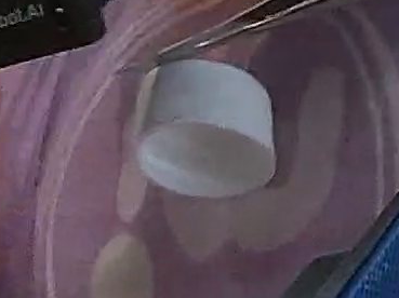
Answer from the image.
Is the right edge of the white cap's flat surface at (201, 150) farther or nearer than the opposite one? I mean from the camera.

nearer

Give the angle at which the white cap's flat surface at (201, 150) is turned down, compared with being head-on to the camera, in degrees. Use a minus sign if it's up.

55

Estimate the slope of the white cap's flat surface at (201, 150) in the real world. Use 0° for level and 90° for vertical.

83°

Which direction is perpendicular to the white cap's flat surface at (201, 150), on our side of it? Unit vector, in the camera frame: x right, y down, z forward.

[-0.10, 0.81, -0.57]

